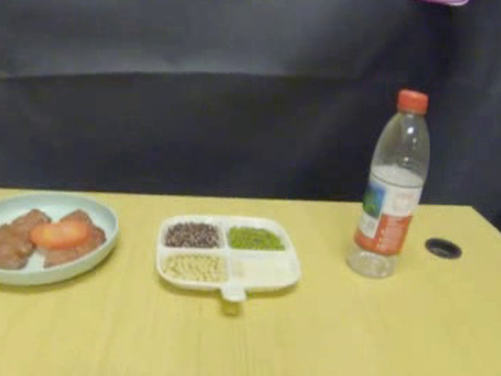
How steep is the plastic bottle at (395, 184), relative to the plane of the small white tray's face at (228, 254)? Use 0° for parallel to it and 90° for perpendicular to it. 81 deg
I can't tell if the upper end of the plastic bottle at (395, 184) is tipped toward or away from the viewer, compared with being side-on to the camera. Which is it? Toward
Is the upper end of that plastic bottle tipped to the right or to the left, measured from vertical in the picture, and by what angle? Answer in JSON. {"direction": "right", "degrees": 16}
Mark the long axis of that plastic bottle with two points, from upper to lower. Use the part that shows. (415, 90) and (364, 276)
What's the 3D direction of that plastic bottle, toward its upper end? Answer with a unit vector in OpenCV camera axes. [0.17, -0.94, -0.29]
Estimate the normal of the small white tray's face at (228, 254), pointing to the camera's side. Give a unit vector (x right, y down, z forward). [0.10, -0.90, -0.41]
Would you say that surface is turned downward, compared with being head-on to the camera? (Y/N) N
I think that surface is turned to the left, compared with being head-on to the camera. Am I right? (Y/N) N
